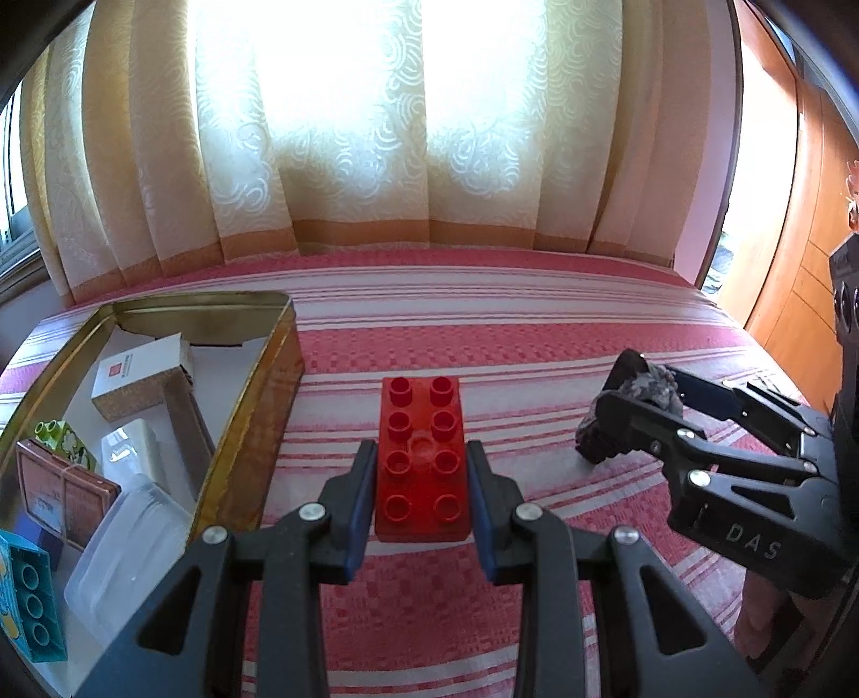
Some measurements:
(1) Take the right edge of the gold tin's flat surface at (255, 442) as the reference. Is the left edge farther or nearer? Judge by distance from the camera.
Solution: nearer
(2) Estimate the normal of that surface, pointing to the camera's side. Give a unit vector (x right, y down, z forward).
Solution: [0.99, 0.04, 0.09]
